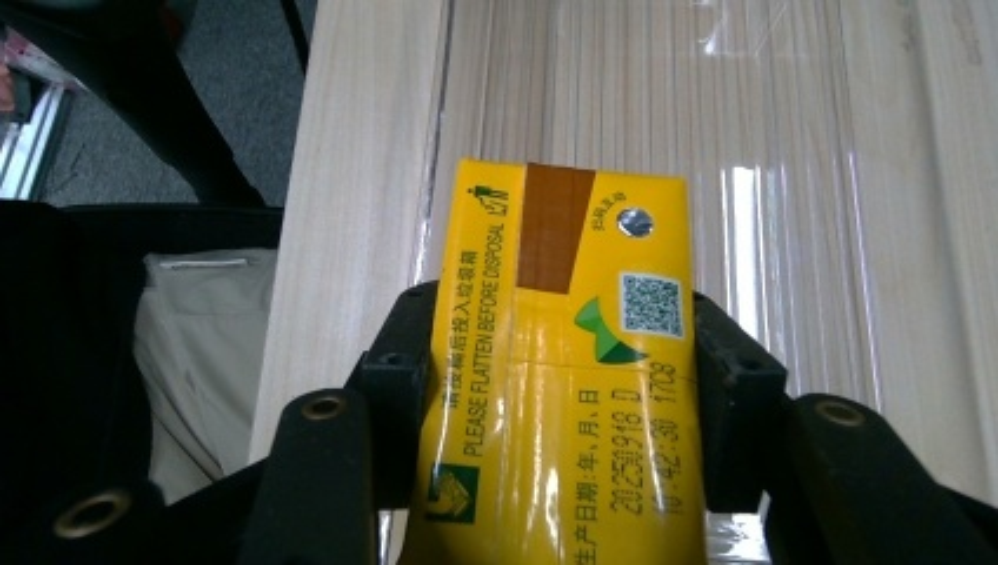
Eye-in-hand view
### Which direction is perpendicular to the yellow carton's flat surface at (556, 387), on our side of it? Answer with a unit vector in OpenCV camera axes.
x=-0.02, y=-0.35, z=-0.94

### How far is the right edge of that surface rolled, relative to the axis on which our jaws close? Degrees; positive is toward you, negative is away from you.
2

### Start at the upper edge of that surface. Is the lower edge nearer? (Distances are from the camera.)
yes

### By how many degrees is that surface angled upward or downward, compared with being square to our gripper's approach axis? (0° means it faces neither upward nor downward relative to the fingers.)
upward by 38°

